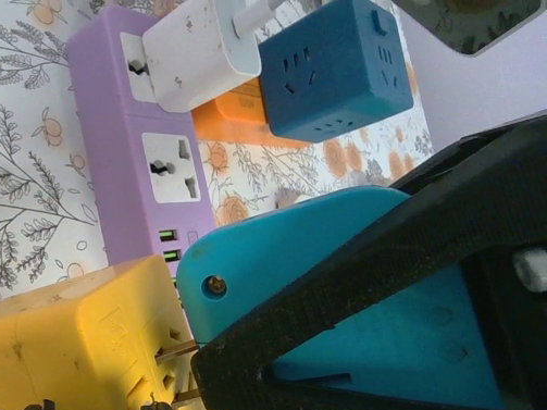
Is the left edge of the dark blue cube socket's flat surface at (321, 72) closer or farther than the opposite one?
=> farther
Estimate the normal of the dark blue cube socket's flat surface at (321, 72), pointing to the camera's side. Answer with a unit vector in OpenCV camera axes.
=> [-0.52, 0.01, -0.85]
